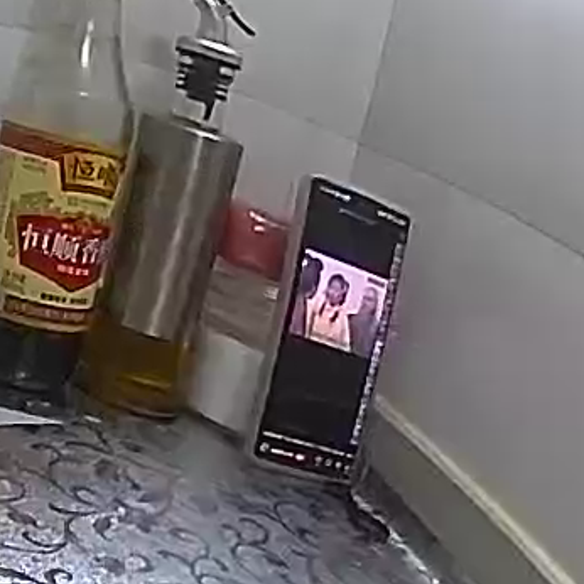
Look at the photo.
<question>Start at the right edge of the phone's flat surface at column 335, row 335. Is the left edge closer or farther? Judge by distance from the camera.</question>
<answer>Closer</answer>
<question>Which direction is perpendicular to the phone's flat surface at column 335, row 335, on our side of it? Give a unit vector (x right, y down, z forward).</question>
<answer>x=0.58, y=0.16, z=-0.80</answer>
